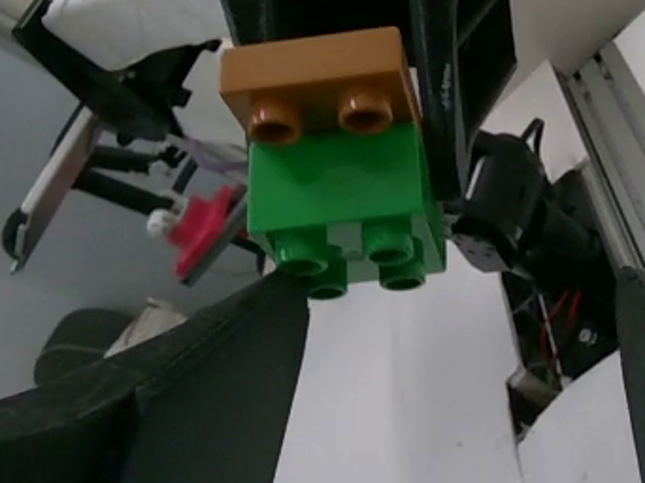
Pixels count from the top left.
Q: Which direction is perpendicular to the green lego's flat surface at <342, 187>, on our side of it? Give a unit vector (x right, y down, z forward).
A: [-0.30, -0.37, -0.88]
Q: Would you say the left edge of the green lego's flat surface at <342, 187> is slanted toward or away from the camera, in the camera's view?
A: Away from the camera
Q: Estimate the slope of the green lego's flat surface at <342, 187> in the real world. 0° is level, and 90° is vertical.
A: 44°
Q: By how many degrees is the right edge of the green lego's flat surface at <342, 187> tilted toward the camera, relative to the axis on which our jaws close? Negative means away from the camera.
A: 6
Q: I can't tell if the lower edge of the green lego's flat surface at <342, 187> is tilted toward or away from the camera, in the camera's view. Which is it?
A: Toward the camera
